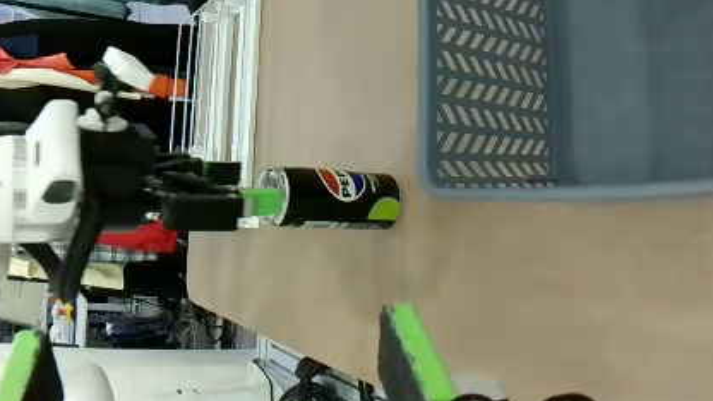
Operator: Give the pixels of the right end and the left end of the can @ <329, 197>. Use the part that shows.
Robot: <401, 205> and <258, 189>
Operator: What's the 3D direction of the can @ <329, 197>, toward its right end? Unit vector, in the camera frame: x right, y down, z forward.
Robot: x=0.79, y=0.09, z=0.61
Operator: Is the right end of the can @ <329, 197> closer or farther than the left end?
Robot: Farther.
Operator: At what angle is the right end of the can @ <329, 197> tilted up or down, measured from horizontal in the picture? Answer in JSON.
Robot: {"direction": "down", "degrees": 7}
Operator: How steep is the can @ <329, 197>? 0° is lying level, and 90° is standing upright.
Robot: 86 deg.
